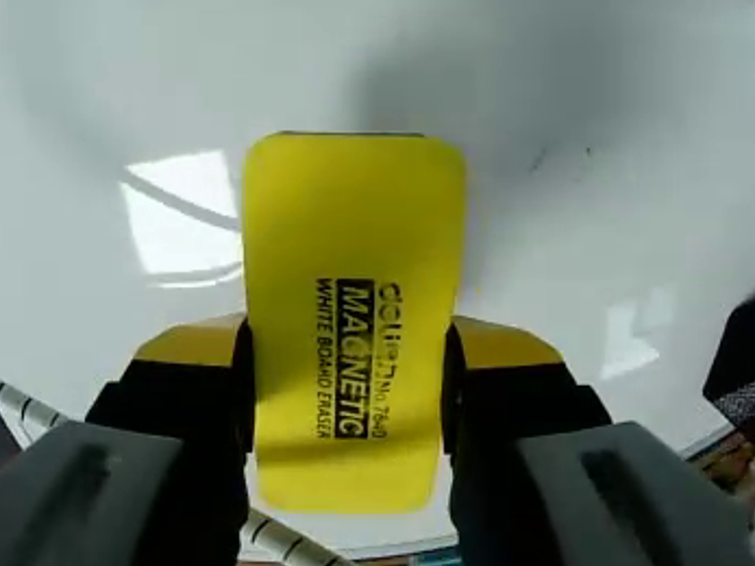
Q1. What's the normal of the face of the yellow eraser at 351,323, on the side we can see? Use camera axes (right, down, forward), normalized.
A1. x=0.06, y=0.24, z=-0.97

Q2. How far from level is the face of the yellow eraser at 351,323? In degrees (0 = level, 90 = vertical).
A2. 12 degrees.

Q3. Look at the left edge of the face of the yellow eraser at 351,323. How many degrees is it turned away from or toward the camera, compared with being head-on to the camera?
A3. 0 degrees.

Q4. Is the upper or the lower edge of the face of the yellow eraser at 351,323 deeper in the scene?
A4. Lower.

